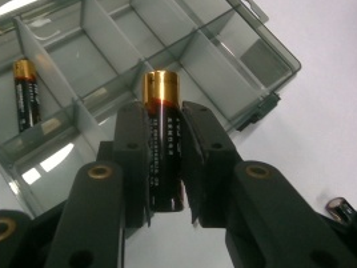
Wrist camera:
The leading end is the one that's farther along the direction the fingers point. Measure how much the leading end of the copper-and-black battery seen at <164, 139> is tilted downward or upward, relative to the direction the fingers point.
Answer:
55° upward
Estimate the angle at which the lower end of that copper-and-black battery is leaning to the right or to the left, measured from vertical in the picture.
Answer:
4° to the right
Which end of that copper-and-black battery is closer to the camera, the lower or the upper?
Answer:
the lower end
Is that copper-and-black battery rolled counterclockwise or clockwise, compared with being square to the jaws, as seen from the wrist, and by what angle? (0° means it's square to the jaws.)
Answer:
3° counterclockwise
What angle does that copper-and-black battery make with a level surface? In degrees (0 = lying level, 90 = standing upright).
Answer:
4°
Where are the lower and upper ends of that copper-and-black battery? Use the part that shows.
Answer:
<169, 211> and <159, 71>
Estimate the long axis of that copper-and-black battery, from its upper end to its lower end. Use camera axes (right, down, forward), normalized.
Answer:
[0.08, 0.98, -0.20]
